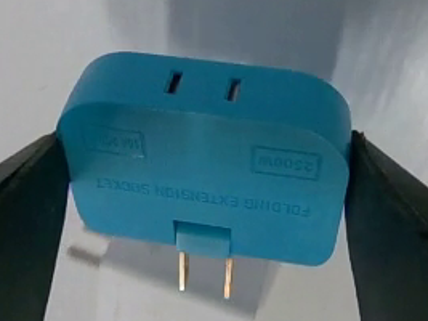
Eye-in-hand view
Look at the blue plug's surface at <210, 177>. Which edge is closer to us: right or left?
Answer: The right edge.
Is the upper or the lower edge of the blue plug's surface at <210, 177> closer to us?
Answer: The upper edge.
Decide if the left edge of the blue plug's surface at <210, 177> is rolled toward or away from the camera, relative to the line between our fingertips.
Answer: Away from the camera.
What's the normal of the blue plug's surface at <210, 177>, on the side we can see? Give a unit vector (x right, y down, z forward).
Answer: x=-0.19, y=0.73, z=-0.66
